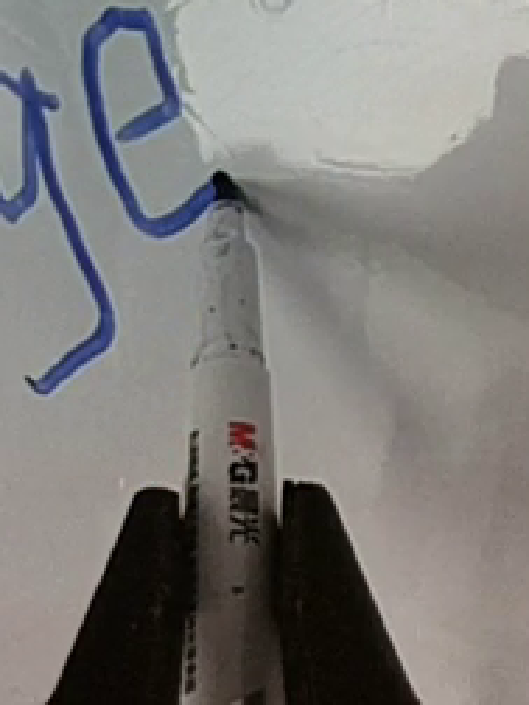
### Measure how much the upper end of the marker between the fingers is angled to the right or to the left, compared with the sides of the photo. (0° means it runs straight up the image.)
1 degree to the left

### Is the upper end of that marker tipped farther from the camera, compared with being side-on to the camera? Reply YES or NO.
YES

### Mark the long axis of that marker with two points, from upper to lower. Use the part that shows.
(228,174) and (234,704)

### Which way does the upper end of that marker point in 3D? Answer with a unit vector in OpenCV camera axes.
(-0.04, -0.62, 0.78)

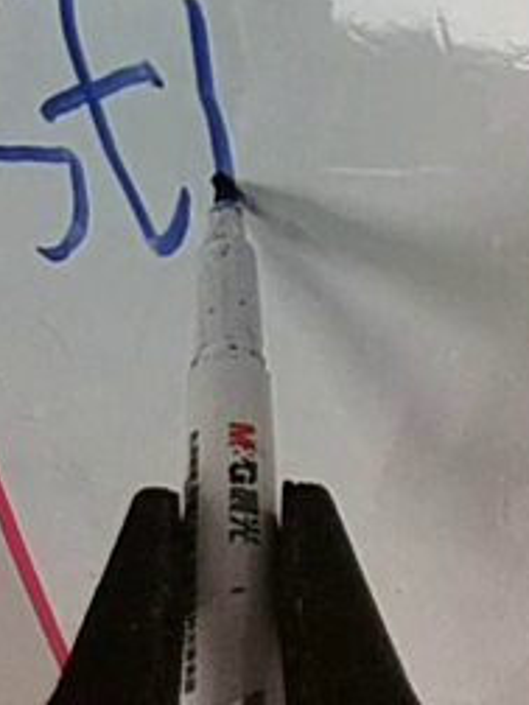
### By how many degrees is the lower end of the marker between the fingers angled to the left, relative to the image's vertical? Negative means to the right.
-1

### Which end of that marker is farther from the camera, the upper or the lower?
The upper end

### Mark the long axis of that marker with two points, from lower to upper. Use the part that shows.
(233,704) and (225,174)

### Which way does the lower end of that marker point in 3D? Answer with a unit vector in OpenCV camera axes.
(0.04, 0.71, -0.71)

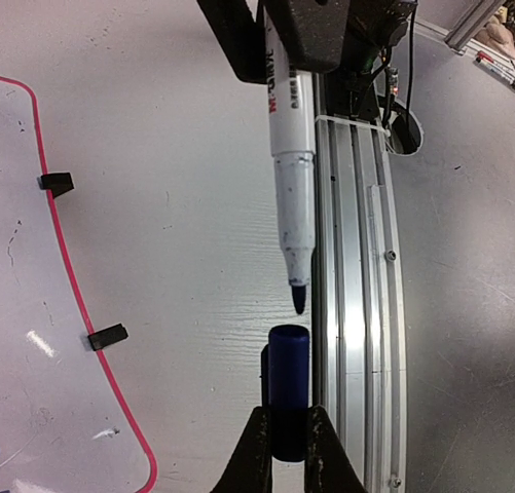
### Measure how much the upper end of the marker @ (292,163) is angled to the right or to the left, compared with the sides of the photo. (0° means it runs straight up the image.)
5 degrees to the left

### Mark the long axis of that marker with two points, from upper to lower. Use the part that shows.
(279,14) and (305,313)

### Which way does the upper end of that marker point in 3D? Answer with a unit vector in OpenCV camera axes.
(-0.10, -0.98, -0.15)

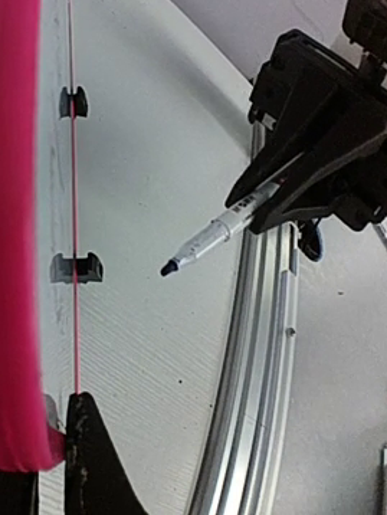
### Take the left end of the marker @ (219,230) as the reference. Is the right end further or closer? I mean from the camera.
Further

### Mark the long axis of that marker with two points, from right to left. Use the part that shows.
(276,182) and (161,275)

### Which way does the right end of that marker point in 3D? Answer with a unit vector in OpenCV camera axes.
(0.64, -0.50, 0.59)

